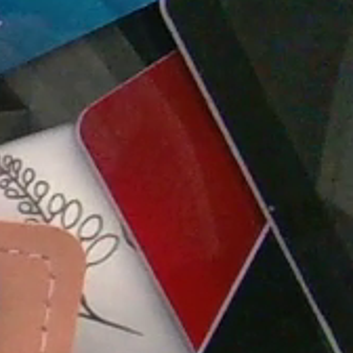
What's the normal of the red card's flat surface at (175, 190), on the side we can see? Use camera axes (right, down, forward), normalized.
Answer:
(0.53, -0.09, -0.84)
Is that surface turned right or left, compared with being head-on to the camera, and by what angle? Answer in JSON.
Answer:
{"direction": "right", "degrees": 32}
